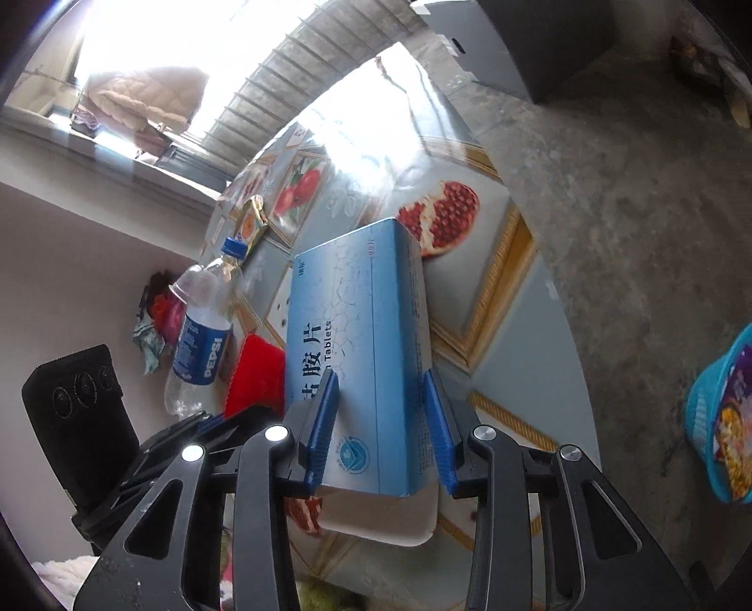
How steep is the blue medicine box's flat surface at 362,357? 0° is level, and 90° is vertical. 8 degrees.
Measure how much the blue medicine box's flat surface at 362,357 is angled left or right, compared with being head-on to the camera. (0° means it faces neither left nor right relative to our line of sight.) Left by 35 degrees.
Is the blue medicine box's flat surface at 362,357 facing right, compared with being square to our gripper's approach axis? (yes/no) No.
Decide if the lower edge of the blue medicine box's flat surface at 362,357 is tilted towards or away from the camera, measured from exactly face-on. Towards.
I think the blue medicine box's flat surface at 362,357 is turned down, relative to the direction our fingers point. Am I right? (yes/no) No.
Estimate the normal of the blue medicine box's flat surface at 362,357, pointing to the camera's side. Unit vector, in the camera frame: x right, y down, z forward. x=-0.52, y=-0.31, z=-0.79
